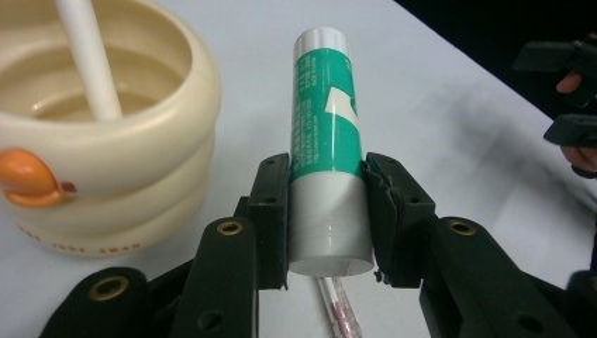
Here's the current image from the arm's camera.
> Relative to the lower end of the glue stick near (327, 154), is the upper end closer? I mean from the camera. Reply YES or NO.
NO
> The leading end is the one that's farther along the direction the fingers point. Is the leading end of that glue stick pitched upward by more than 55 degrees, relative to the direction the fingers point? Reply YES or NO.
NO
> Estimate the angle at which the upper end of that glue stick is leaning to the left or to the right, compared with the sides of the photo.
3 degrees to the left
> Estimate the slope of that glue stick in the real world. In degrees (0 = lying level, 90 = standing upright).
2 degrees
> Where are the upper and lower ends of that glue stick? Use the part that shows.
(321, 27) and (333, 276)
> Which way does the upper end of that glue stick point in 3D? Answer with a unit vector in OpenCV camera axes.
(0.01, -0.85, 0.53)
